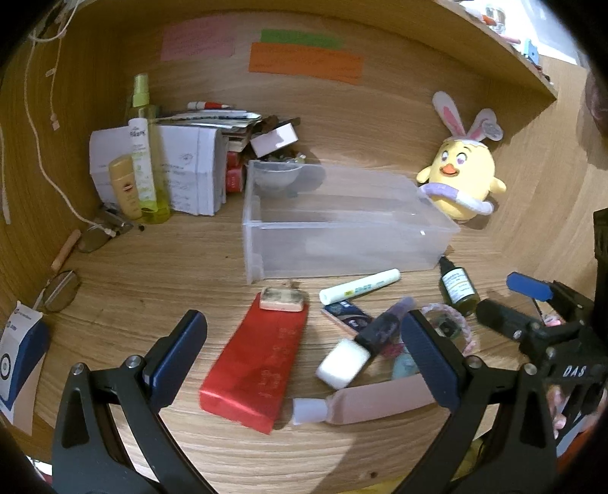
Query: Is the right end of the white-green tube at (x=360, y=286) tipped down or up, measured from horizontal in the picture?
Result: up
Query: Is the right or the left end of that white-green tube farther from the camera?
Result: right
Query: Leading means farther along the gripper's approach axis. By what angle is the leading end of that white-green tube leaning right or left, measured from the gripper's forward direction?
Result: 61 degrees right
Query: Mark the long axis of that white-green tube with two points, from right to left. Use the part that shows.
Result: (x=400, y=273) and (x=319, y=299)
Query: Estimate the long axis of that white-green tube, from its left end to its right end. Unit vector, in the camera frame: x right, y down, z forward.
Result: x=0.87, y=-0.14, z=0.48
